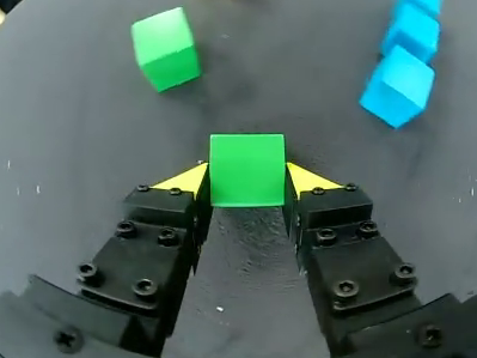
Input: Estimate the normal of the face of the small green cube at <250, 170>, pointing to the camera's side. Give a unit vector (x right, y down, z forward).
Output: (0.02, 0.00, -1.00)
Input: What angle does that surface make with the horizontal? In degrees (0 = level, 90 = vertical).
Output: 7°.
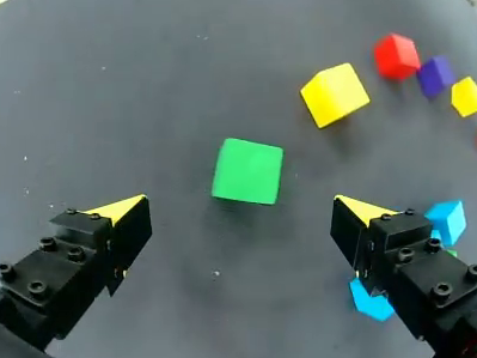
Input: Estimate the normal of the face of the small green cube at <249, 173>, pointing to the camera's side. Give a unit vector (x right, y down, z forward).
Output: (0.18, -0.06, -0.98)
